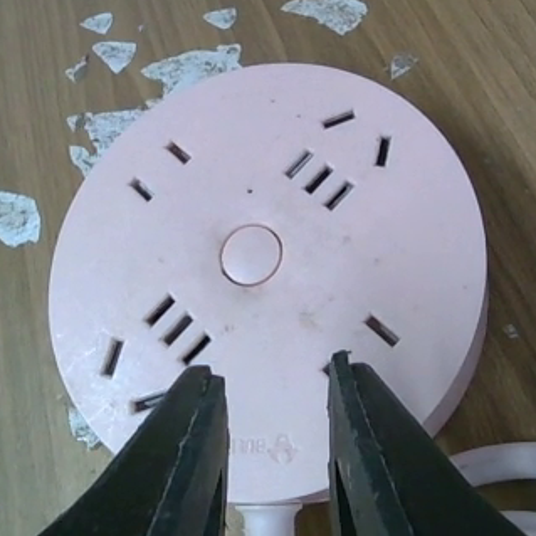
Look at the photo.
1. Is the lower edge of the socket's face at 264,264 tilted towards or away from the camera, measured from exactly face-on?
Towards the camera
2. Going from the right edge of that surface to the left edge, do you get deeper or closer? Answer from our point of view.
Deeper
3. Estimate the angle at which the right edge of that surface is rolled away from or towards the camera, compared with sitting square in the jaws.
Towards the camera by 14°
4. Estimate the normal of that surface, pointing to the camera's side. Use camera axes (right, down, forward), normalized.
x=-0.26, y=-0.30, z=-0.92
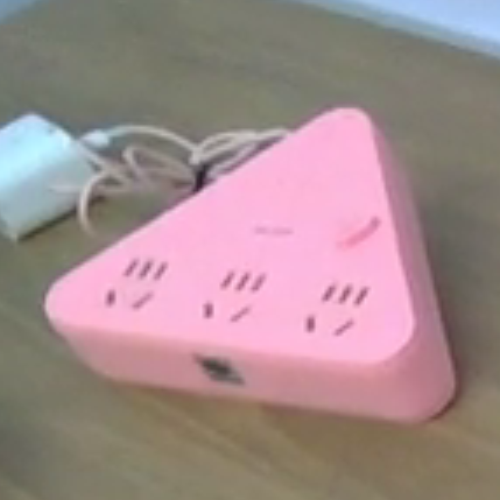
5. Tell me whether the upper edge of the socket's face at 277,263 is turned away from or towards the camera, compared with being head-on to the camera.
Away from the camera
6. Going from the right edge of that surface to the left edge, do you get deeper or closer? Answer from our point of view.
Deeper
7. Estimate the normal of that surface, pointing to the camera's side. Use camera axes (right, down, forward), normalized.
x=-0.46, y=-0.70, z=-0.55
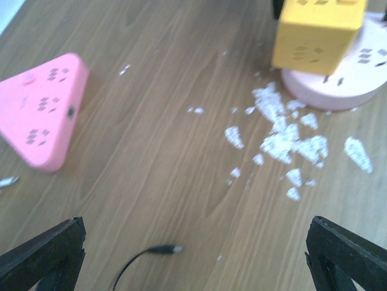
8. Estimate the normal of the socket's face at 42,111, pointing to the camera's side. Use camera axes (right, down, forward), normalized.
x=-0.01, y=-0.31, z=-0.95
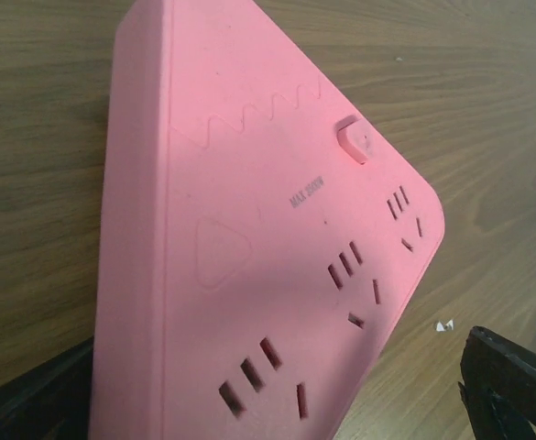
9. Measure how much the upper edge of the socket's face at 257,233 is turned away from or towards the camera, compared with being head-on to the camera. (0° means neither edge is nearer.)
Away from the camera by 12°
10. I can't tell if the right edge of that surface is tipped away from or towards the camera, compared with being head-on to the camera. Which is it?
Away from the camera
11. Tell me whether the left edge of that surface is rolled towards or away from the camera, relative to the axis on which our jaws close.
Towards the camera
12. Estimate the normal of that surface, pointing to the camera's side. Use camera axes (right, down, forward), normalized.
x=0.65, y=-0.19, z=-0.74
